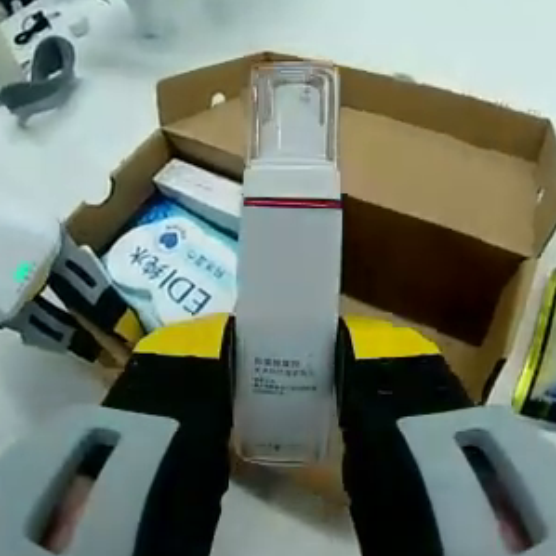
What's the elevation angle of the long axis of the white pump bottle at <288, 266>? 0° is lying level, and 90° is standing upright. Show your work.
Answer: Ends: lower <277, 467>; upper <295, 60>
Axis, upper to lower (right, down, forward): x=-0.04, y=1.00, z=0.09
Up: x=-0.17, y=-0.48, z=-0.86
Result: 33°.
